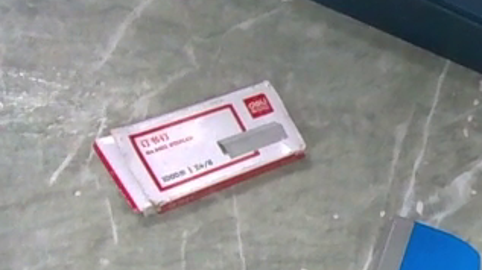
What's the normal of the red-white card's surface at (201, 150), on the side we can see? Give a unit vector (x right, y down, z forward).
[0.03, -0.25, -0.97]
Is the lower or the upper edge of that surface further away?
Upper.
